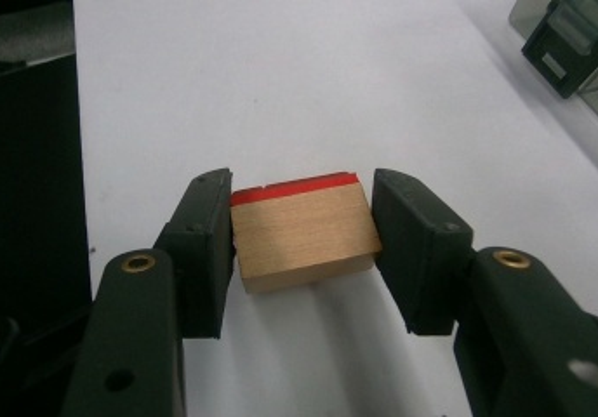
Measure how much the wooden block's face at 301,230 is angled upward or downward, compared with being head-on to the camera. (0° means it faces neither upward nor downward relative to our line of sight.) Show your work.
Normal (right, down, forward): (0.08, -0.41, -0.91)
Result: 21° up
